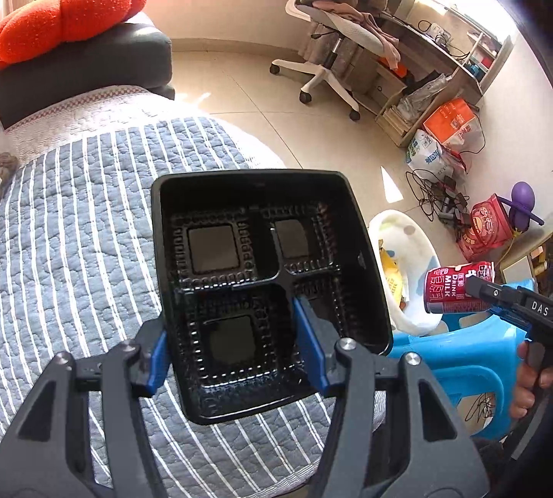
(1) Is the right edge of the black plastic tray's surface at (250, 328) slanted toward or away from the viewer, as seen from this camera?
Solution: away
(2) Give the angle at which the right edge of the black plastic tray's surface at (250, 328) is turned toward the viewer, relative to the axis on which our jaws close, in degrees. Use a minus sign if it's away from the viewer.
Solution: -9
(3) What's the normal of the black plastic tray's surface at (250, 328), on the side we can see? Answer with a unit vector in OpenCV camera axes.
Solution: x=0.32, y=-0.23, z=-0.92
